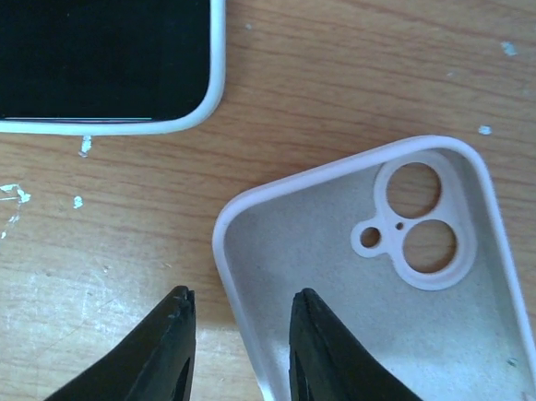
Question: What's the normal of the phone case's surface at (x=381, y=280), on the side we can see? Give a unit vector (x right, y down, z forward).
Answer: [0.07, 0.17, -0.98]

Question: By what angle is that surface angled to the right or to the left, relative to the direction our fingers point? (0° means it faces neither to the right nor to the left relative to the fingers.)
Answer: 1 degree right.

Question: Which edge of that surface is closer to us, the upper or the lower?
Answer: Upper.

